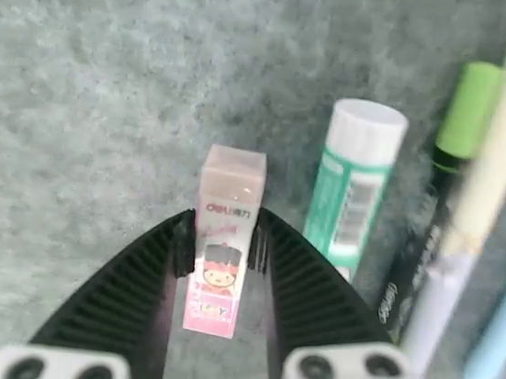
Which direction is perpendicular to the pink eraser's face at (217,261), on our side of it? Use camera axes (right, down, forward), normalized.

[0.00, 0.47, -0.88]

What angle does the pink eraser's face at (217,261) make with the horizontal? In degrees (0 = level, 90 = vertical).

1 degree.

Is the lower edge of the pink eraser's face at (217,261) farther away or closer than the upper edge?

Farther away.

